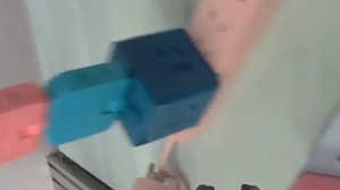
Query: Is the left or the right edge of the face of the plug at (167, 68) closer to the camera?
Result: The left edge.
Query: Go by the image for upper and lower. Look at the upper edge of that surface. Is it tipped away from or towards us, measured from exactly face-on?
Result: Away from us.
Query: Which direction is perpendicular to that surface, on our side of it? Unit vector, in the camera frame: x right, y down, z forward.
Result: x=0.29, y=-0.55, z=-0.78
